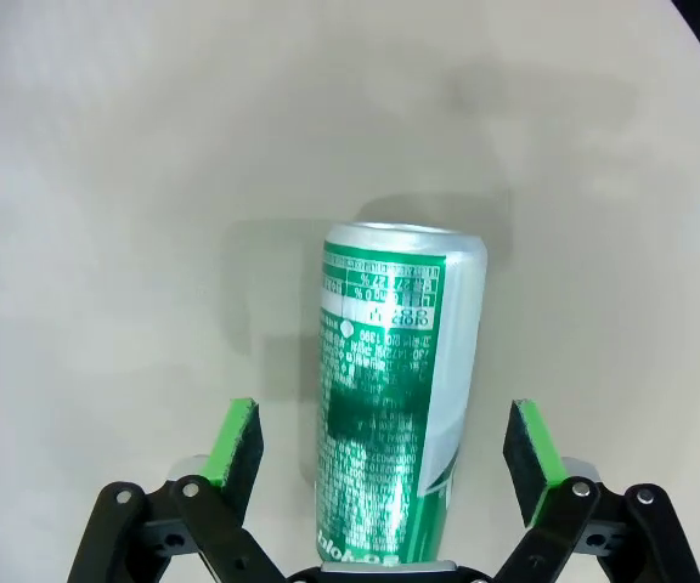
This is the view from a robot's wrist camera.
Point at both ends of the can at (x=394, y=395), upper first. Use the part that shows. (x=403, y=224) and (x=384, y=566)
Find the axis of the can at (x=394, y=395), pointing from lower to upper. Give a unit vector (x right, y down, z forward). x=0.03, y=-0.98, z=-0.17
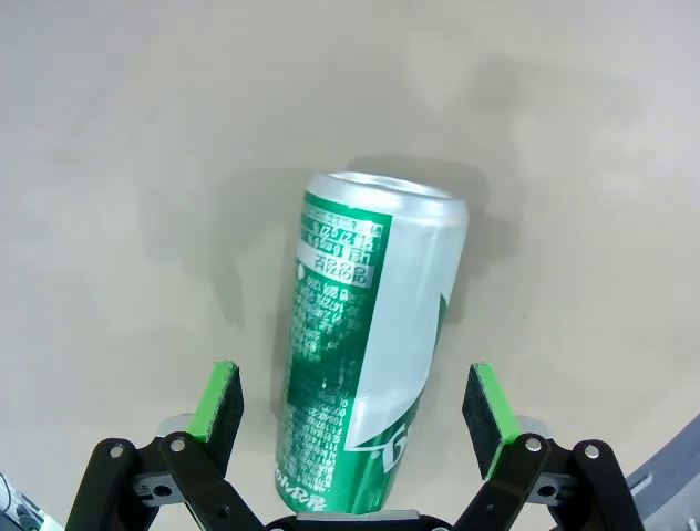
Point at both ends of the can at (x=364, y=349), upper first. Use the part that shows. (x=400, y=179) and (x=324, y=518)
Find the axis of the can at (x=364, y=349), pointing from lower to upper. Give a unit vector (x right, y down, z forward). x=0.18, y=-0.94, z=-0.28
